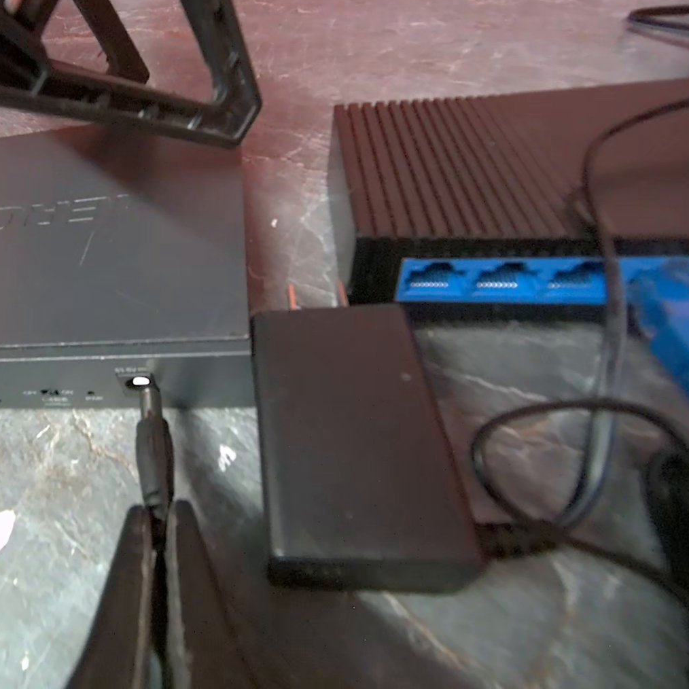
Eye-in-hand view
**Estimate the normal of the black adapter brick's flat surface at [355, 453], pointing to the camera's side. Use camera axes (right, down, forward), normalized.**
[0.11, -0.55, -0.83]

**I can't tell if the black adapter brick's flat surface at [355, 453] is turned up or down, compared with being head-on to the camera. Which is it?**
Up

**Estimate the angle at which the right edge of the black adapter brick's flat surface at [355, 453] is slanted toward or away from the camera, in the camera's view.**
Away from the camera by 9 degrees

